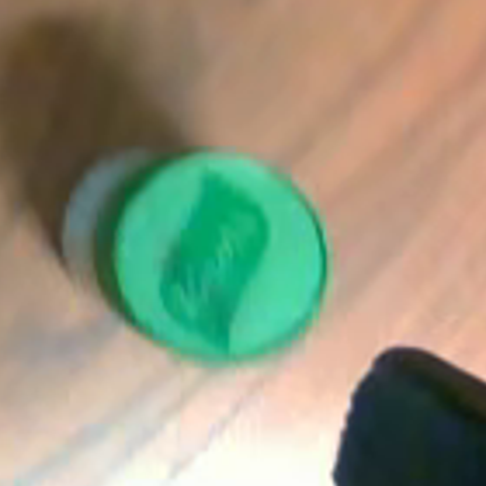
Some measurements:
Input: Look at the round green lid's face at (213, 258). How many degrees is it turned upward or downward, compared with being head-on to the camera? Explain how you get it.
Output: Normal (right, down, forward): x=0.31, y=0.06, z=-0.95
Result: 4° downward
